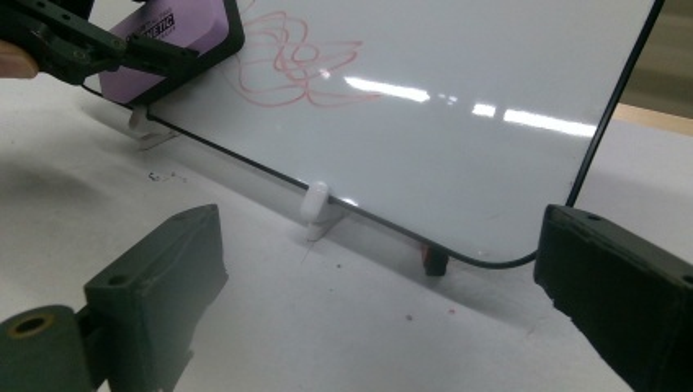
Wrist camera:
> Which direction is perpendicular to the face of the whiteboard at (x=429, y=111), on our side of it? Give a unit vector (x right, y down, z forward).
x=-0.41, y=-0.08, z=-0.91
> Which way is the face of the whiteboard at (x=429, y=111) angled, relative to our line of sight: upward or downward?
up
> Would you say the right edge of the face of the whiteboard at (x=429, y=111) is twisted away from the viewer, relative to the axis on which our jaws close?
no
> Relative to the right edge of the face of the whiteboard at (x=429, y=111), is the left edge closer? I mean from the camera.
no
